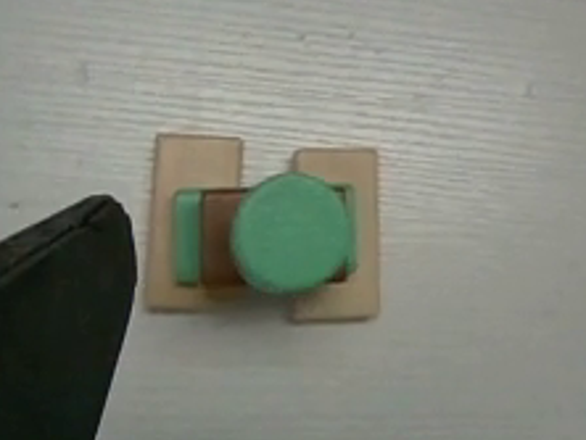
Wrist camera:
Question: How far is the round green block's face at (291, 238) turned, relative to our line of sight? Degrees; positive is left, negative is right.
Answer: -8

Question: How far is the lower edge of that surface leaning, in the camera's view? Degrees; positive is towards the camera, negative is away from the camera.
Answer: 1

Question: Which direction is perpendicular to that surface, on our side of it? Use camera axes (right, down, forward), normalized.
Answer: [0.13, -0.03, -0.99]

